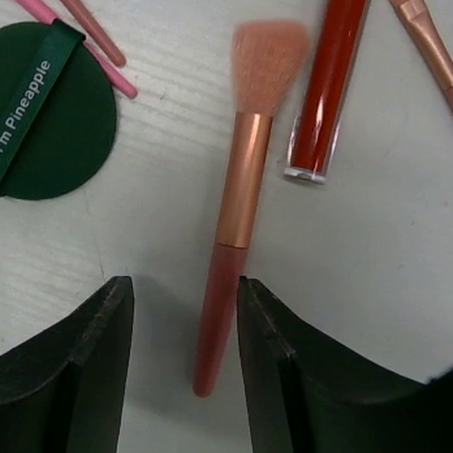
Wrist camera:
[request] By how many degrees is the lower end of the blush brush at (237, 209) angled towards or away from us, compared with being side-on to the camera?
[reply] 6 deg away.
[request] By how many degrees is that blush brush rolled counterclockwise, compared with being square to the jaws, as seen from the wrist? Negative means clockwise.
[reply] -14
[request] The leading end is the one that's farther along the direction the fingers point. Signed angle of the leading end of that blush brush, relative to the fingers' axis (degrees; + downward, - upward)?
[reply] -48
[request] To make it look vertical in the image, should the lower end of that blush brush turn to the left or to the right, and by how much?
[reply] Turn it 11 deg right.
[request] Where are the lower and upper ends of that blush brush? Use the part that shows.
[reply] (201, 396) and (274, 18)
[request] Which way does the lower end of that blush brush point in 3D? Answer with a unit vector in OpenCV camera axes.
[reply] (-0.19, 0.97, 0.13)
